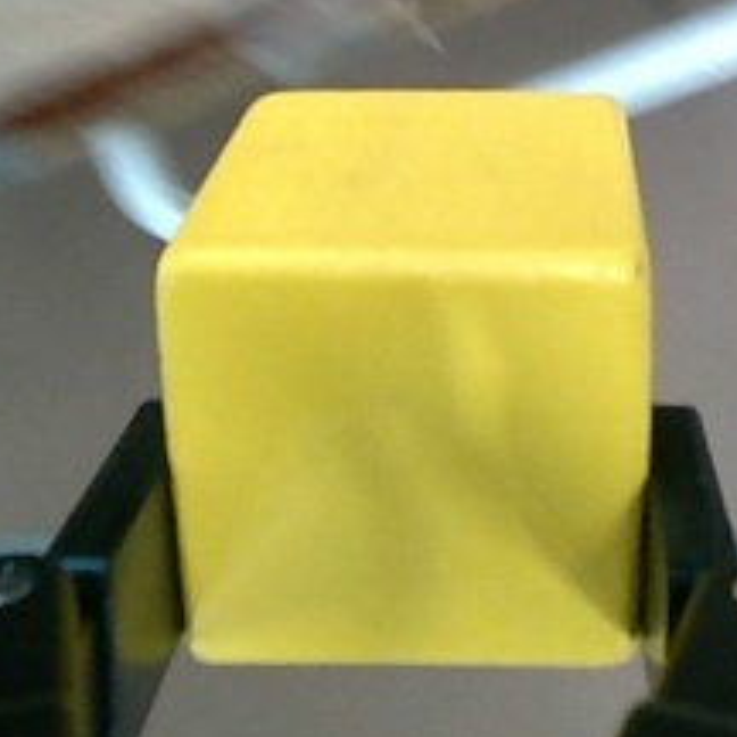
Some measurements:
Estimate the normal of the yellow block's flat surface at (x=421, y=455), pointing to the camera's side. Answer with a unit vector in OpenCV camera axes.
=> (-0.11, 0.48, -0.87)
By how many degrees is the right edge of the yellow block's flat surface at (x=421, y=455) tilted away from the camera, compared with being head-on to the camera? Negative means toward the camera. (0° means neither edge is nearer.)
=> -5
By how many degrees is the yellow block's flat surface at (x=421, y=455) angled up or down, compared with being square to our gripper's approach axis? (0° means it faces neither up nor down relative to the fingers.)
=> 7° down
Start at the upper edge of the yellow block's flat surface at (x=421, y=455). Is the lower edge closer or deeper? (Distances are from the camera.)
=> deeper
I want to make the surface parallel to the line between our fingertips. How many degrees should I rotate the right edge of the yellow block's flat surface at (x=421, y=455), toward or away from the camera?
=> turn it 1° away from the camera
